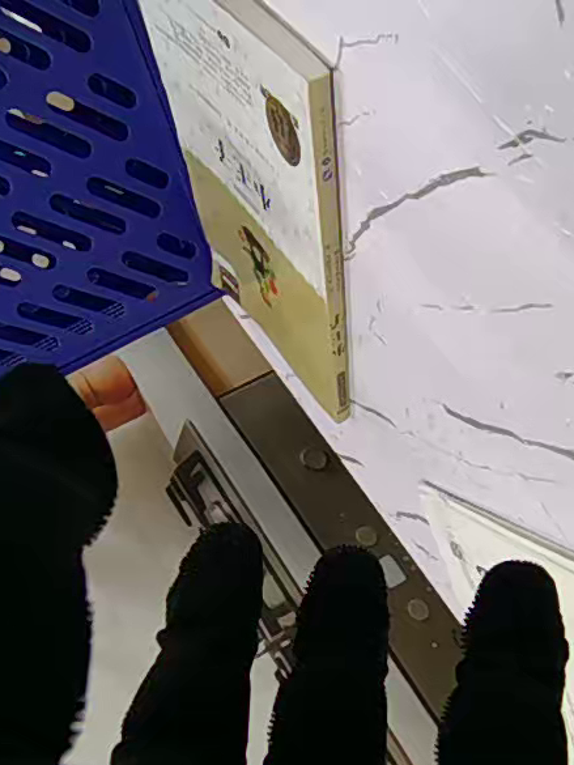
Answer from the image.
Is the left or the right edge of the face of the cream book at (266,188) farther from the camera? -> the left edge
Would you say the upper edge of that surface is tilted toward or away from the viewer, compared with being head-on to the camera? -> toward the viewer
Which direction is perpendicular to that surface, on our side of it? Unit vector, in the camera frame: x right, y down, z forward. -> [-0.85, 0.47, -0.23]
